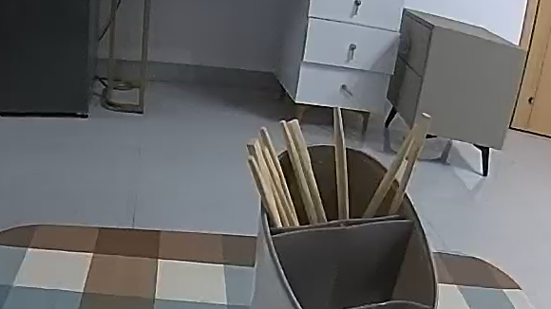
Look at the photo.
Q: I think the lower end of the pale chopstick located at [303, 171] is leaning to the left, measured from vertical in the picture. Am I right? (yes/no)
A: no
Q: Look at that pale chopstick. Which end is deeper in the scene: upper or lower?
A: lower
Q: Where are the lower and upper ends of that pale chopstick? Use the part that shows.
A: [318, 223] and [288, 119]
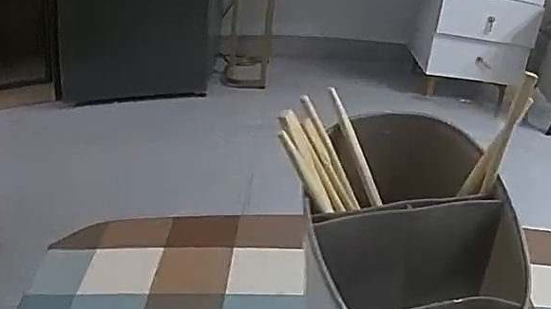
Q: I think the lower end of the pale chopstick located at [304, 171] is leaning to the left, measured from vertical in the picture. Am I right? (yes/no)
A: no
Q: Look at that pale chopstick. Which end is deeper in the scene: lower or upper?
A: lower
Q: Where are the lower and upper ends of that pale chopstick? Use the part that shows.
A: [328, 212] and [280, 130]
